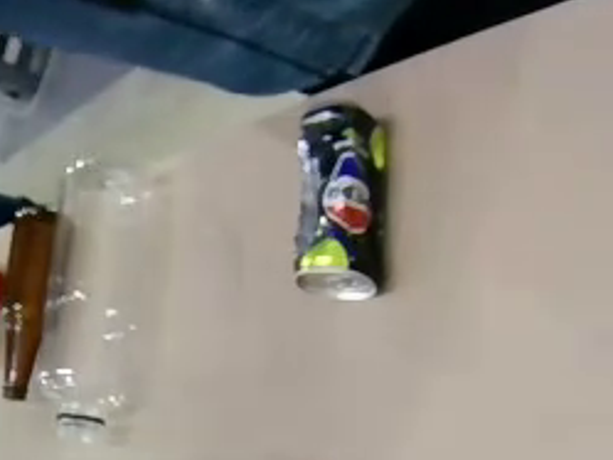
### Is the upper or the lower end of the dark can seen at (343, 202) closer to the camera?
lower

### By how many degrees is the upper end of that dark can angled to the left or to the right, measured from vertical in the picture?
right by 1 degree

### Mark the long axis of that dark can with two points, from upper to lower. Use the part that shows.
(342, 104) and (340, 299)

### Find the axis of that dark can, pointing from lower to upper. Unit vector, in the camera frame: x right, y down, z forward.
(0.06, -0.93, 0.36)

